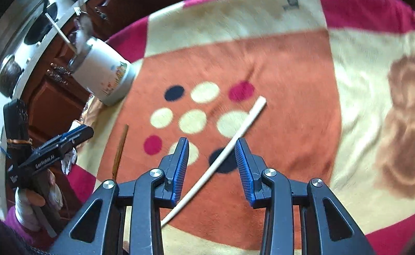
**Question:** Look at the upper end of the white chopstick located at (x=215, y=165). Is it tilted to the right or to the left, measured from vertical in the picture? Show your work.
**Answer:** Ends: upper (x=264, y=97); lower (x=160, y=225)
Result: Right

